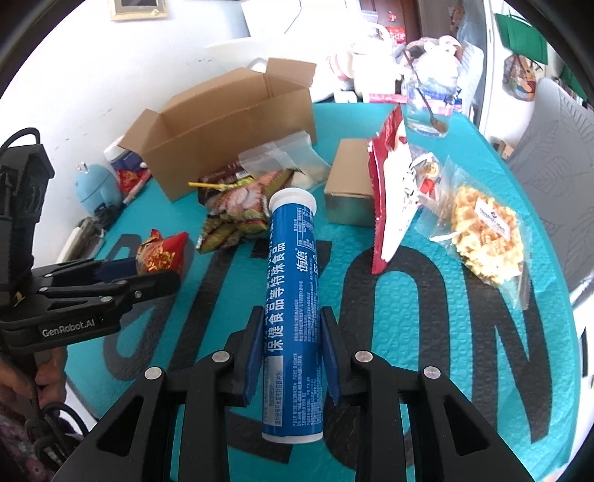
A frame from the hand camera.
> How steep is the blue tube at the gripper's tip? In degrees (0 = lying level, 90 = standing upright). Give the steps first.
Ends: upper column 291, row 188; lower column 293, row 444
Axis, lower to upper (right, down, forward): [-0.02, -0.79, 0.61]
Up: [-0.18, -0.62, -0.76]
Result: 2 degrees
